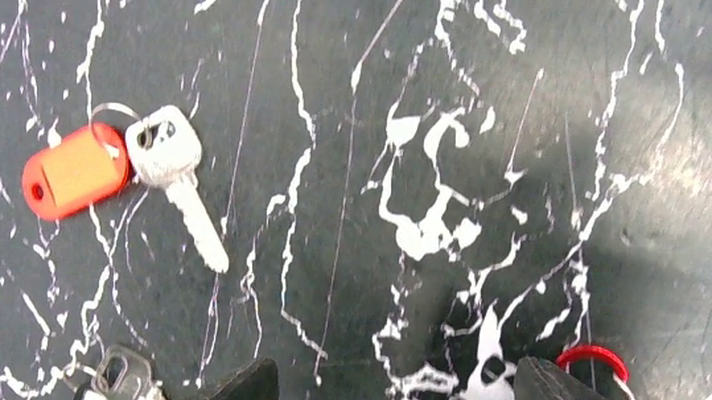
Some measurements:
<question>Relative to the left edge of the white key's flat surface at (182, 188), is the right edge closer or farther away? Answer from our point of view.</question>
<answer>Closer</answer>
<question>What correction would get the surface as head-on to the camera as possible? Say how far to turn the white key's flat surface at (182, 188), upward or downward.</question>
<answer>Turn it up by 6°</answer>
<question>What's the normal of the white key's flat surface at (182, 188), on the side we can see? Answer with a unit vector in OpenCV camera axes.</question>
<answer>x=-0.34, y=0.08, z=-0.94</answer>
